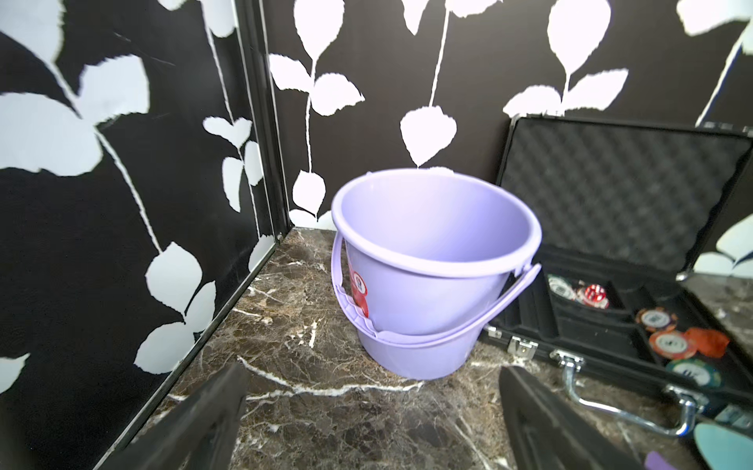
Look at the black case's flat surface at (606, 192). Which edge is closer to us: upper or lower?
the upper edge
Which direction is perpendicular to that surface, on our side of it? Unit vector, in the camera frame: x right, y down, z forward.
[-0.35, 0.32, -0.88]
